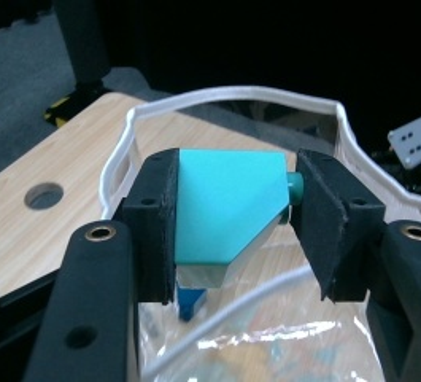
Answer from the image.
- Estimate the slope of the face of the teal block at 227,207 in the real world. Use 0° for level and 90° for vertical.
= 13 degrees.
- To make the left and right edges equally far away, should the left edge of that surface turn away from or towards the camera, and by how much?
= Turn it away from the camera by 3 degrees.
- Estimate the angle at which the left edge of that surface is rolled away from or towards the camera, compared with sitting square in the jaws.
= Towards by 1 degree.
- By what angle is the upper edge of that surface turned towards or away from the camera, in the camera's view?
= Away by 27 degrees.
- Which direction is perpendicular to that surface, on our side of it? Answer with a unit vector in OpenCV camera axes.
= [0.00, -0.50, -0.87]
